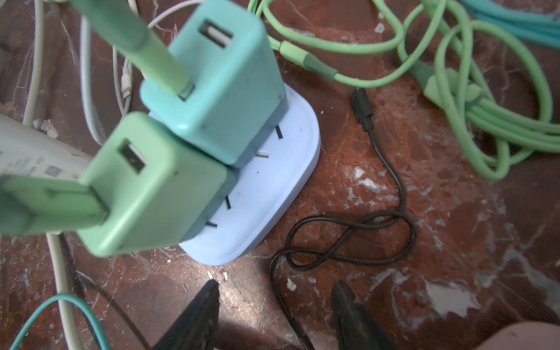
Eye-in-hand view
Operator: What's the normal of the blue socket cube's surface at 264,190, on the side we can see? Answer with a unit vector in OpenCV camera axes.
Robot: (-0.15, -0.14, -0.98)
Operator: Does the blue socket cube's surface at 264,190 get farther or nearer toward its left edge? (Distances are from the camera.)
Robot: Farther.
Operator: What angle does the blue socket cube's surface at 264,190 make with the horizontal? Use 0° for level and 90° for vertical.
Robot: 4 degrees.
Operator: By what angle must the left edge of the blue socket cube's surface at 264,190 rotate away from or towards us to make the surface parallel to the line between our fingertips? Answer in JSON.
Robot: {"turn": "towards", "degrees": 11}
